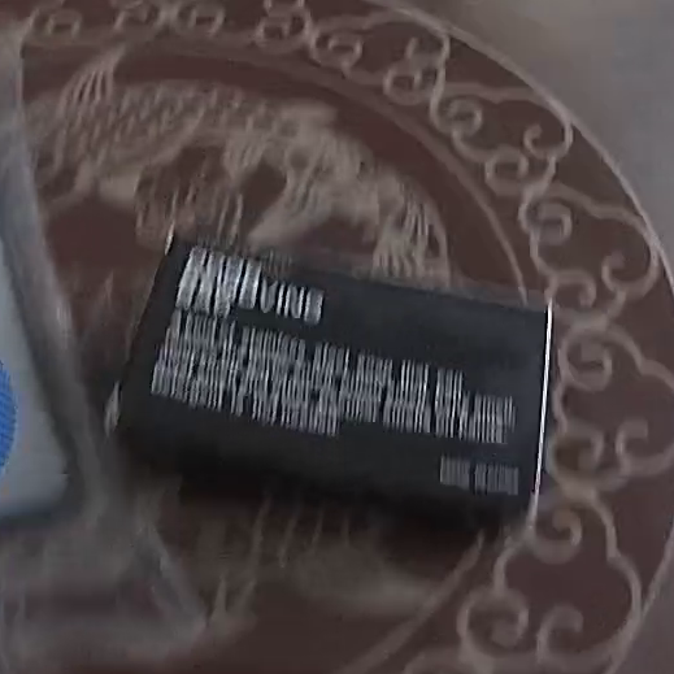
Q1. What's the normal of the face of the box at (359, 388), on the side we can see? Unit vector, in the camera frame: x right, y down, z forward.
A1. x=0.08, y=-0.44, z=-0.90

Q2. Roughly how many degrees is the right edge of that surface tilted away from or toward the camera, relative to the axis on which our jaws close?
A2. away from the camera by 4 deg

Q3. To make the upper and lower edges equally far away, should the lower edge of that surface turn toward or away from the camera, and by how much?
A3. turn it away from the camera by 22 deg

